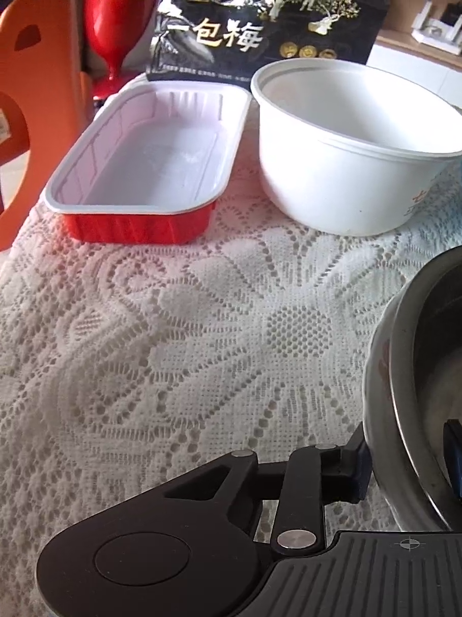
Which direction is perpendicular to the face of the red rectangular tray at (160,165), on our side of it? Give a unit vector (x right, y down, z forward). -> [0.02, -0.58, -0.82]
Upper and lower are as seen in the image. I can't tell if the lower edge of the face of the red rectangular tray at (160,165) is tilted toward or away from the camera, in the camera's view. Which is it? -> Toward.
